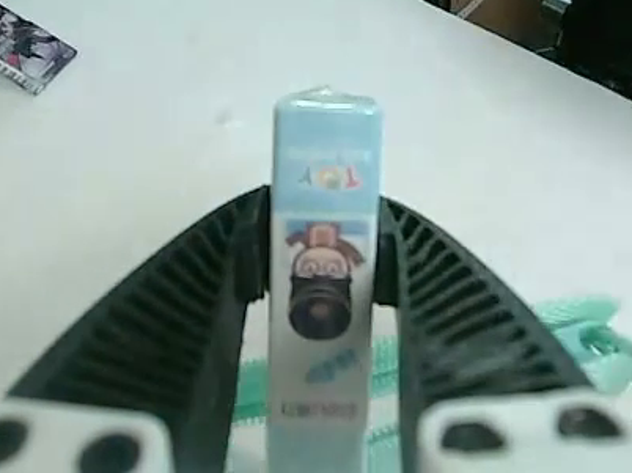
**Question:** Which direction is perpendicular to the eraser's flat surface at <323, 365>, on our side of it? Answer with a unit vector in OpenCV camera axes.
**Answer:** x=-0.02, y=0.36, z=-0.93

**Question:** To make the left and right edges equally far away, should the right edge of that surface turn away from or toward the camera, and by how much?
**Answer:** turn it away from the camera by 1°

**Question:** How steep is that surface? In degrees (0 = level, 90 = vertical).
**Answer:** 58°

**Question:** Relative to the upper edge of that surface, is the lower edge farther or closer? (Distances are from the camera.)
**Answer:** farther

